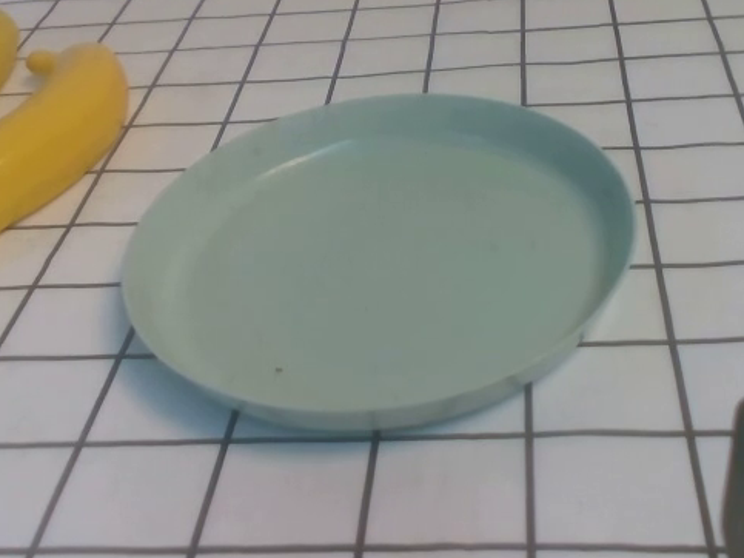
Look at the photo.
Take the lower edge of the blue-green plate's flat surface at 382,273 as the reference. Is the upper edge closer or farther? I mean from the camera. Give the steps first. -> Normal (right, down, forward): x=-0.14, y=-0.74, z=-0.66
Result: Farther
